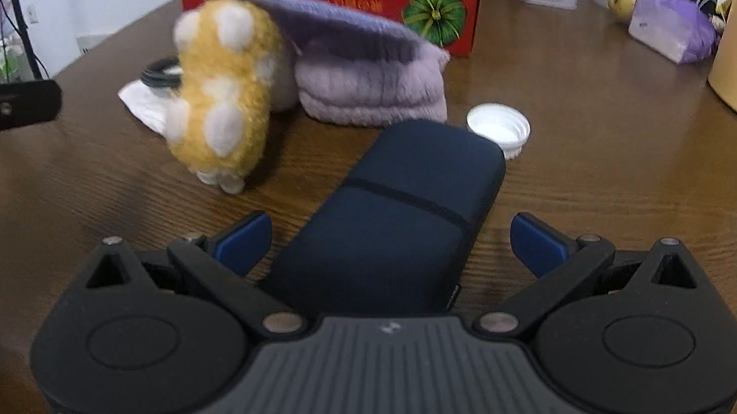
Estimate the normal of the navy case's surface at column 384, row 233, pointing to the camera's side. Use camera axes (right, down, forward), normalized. [-0.06, -0.63, -0.78]
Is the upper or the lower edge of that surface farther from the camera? upper
